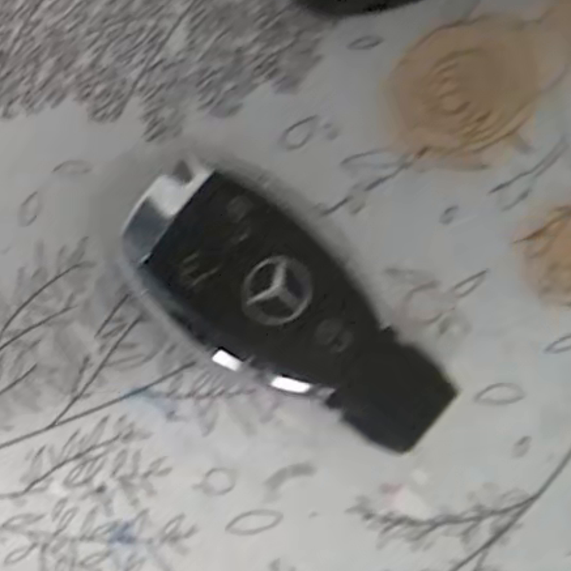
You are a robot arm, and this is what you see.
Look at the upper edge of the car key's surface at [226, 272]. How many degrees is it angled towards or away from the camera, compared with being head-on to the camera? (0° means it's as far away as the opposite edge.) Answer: away by 7 degrees
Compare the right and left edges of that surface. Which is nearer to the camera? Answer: left
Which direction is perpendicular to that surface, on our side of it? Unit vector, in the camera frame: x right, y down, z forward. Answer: x=0.24, y=-0.11, z=-0.97
